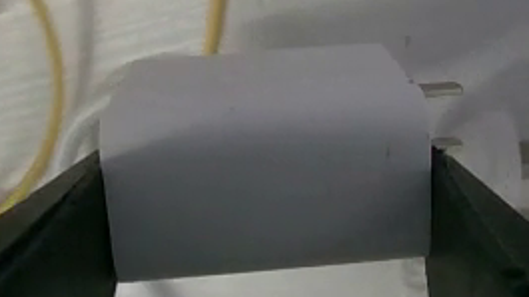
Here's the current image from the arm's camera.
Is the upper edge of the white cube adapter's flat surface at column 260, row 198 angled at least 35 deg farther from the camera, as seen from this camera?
no
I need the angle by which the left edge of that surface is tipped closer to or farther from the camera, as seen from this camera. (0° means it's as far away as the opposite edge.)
closer to the camera by 1 deg
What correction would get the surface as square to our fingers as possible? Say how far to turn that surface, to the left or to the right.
turn it to the left by 6 deg
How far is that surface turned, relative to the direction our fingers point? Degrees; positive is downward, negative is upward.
-41
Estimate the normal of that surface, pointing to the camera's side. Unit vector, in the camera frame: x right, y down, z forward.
x=0.02, y=0.26, z=-0.97
